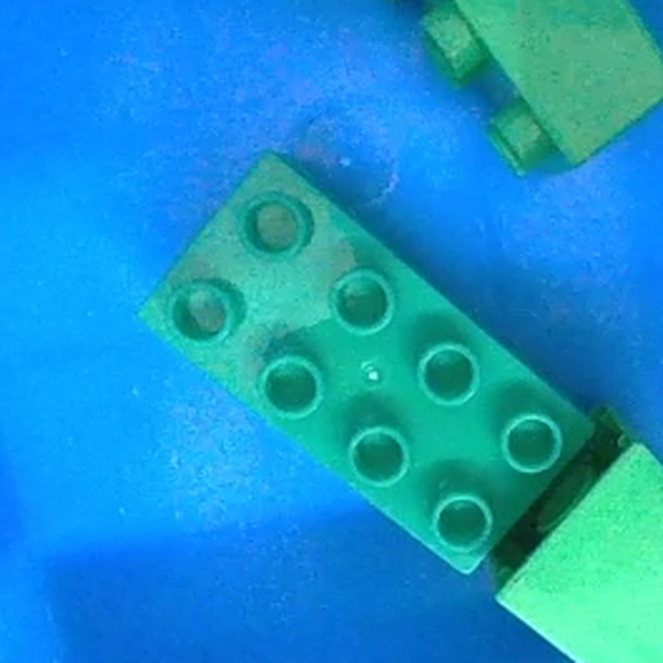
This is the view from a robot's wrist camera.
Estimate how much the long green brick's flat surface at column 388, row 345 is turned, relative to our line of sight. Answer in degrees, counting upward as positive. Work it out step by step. Normal (right, down, forward): [-0.13, 0.09, -0.99]
Result: -6
